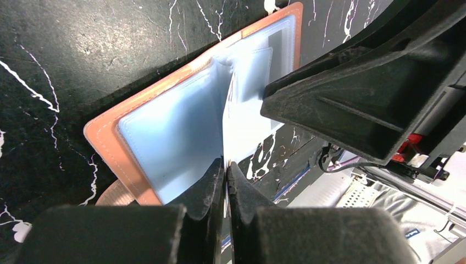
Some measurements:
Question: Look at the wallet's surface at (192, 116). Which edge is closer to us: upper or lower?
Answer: Upper

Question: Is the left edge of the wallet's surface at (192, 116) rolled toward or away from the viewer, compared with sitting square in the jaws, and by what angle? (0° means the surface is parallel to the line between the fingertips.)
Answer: 43 degrees toward

